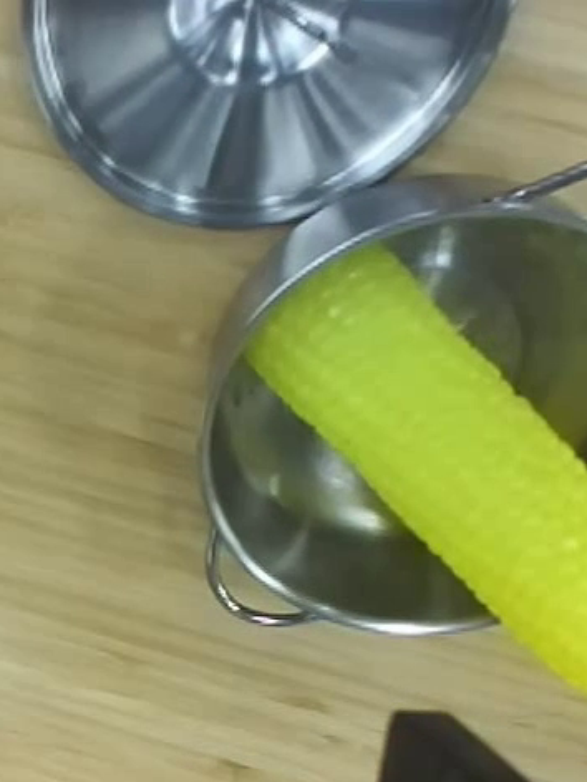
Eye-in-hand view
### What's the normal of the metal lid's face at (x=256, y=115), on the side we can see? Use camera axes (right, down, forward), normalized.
(0.08, 0.34, -0.94)

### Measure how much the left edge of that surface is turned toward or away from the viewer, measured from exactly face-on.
3° toward the viewer

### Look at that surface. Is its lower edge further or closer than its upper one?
further

